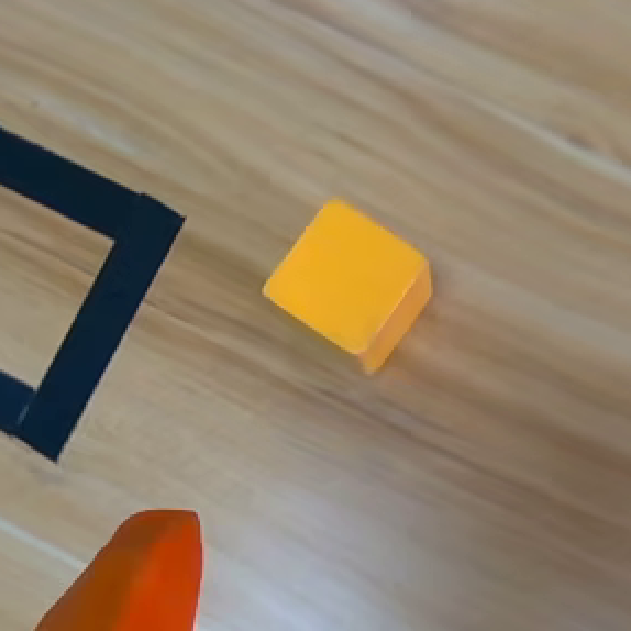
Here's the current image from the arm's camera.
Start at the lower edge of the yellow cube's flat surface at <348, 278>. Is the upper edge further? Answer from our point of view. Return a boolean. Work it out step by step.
Normal (right, down, forward): x=-0.13, y=-0.23, z=-0.96
Result: true
